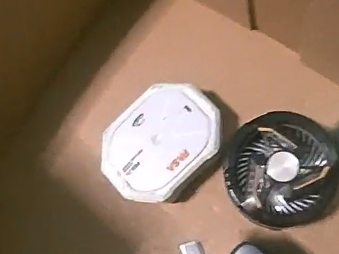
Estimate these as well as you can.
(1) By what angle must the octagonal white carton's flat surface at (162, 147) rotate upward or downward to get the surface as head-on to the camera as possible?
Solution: Turn it 12° downward
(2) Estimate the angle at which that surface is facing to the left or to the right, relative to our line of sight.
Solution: 14° to the left
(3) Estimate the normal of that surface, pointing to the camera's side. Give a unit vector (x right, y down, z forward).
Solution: x=-0.22, y=-0.25, z=-0.94
